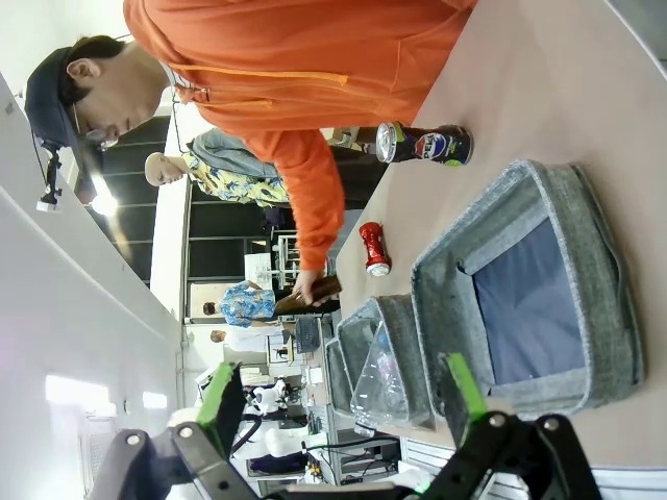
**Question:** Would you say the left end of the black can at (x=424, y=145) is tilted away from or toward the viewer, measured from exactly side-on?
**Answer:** Toward the viewer

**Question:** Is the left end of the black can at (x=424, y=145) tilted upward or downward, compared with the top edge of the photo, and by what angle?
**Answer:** Upward by 4°

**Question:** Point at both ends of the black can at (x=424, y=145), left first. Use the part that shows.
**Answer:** (x=377, y=142) and (x=472, y=148)

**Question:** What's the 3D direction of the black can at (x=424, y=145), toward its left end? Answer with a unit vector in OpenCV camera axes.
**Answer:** [-0.97, 0.06, -0.24]

